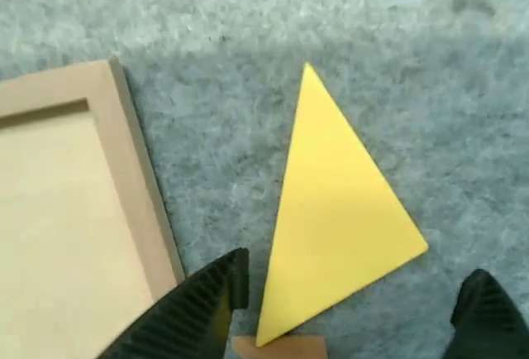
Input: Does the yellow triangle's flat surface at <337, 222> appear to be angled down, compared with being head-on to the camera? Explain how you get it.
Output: Normal (right, down, forward): [-0.13, 0.22, -0.97]
Result: Yes
